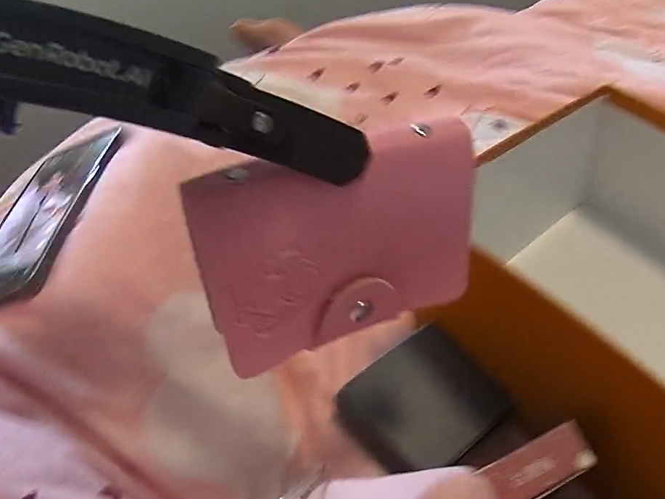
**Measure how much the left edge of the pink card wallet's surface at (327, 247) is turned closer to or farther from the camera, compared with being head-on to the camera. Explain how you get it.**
Normal (right, down, forward): x=0.29, y=0.29, z=-0.91
Result: Closer by 17 degrees

